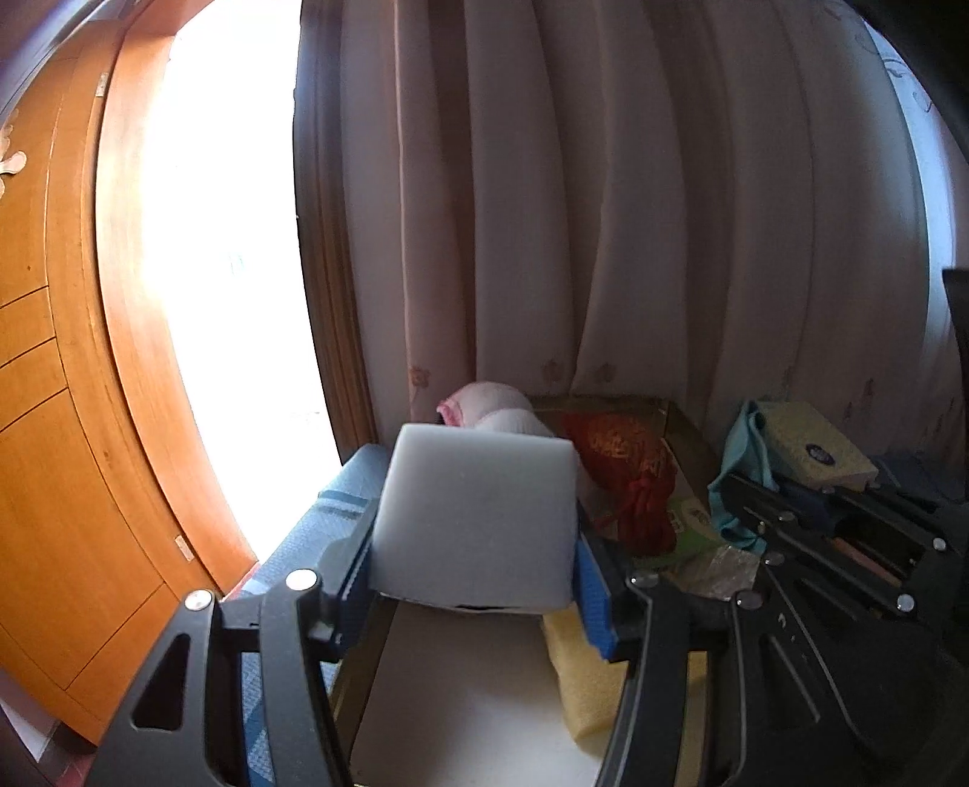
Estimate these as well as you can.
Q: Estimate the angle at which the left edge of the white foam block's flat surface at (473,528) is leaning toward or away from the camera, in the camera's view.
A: Toward by 4 degrees.
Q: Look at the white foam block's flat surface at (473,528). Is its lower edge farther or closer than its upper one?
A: Closer.
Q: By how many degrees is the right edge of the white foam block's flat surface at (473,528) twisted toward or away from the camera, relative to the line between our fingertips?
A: Away by 4 degrees.
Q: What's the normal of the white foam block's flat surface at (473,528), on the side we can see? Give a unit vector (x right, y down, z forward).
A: [0.10, -0.60, -0.80]
